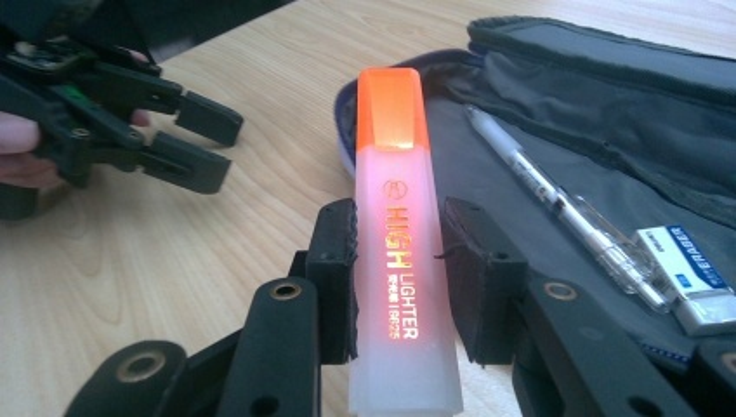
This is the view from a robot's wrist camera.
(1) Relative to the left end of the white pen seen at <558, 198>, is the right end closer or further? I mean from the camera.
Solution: Closer
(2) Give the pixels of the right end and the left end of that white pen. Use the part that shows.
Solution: <671, 309> and <465, 107>
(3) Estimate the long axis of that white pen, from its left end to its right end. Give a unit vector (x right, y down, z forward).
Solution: x=0.39, y=0.69, z=-0.60
